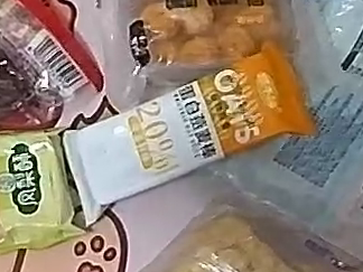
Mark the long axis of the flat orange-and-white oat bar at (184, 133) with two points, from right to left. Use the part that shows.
(298, 81) and (69, 181)
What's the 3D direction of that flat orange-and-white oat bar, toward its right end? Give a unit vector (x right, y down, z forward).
(0.90, -0.40, -0.20)
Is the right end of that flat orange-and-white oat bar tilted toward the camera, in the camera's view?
yep
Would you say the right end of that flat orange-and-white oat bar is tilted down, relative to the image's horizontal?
nope
